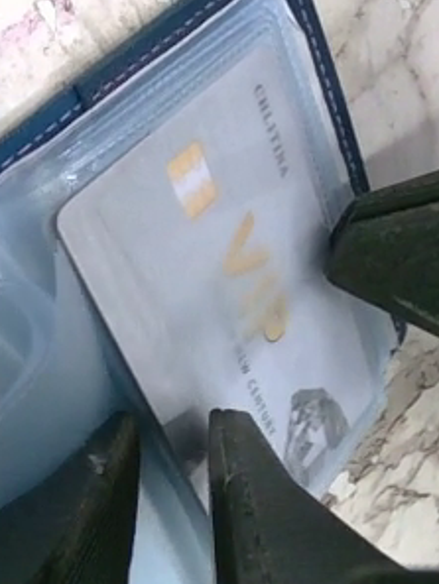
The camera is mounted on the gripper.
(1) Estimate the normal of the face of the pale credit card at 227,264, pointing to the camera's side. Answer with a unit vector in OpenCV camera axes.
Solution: (0.76, 0.07, -0.64)
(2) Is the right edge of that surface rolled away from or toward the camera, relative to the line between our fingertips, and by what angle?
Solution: 48° away from the camera
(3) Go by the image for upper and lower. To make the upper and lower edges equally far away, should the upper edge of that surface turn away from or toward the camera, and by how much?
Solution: Turn it 5° away from the camera
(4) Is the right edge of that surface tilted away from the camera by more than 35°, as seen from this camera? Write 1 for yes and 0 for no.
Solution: 1
